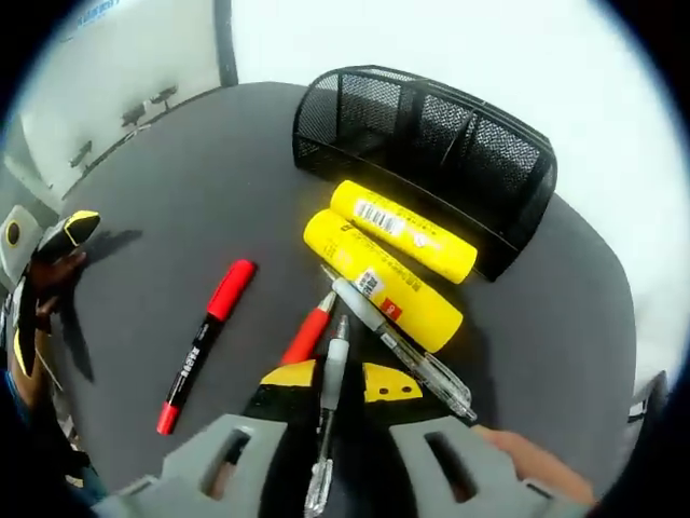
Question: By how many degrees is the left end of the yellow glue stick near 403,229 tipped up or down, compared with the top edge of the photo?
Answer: 29° up

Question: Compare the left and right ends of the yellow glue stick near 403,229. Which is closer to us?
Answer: right

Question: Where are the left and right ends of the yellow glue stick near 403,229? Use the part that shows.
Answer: 334,192 and 471,269

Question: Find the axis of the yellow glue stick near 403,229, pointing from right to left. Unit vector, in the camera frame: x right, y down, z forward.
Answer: (-0.82, -0.50, 0.28)

